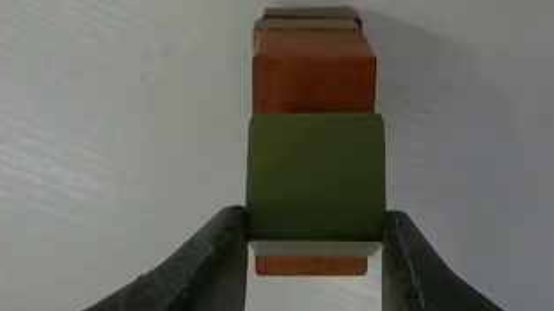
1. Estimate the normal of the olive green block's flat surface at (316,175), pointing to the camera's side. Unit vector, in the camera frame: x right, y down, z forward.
(-0.04, -0.23, -0.97)
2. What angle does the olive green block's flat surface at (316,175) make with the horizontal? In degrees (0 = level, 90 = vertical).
35°
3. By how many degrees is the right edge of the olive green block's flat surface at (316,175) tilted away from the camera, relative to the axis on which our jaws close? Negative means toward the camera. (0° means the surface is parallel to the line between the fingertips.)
3
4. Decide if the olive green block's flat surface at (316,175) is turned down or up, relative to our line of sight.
up
